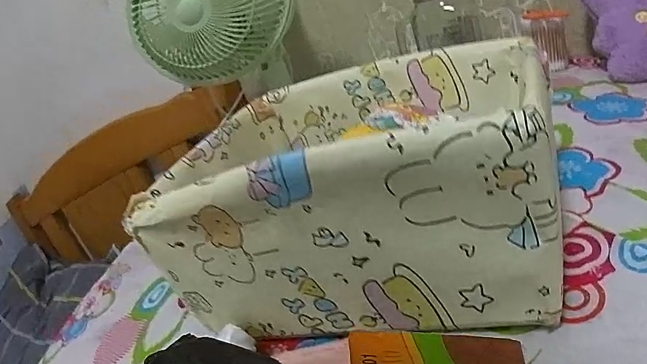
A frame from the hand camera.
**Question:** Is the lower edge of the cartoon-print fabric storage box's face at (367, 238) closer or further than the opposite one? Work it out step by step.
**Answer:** Normal (right, down, forward): (-0.32, 0.49, -0.81)
Result: further

